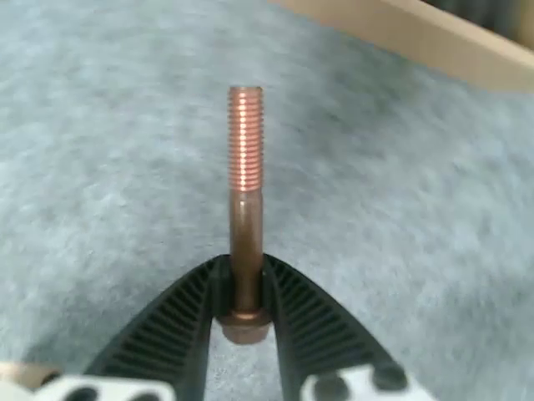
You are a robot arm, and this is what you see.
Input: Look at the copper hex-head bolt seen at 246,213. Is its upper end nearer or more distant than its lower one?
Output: Nearer
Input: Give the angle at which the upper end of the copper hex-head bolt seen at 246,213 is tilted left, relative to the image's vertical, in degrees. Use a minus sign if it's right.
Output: -1
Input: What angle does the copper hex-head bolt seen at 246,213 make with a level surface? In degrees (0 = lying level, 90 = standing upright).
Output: 0 degrees
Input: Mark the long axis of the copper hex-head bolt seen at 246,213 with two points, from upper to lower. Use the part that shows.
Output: 248,87 and 244,343
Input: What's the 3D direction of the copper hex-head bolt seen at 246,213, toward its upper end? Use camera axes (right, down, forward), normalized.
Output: x=0.03, y=-0.97, z=-0.26
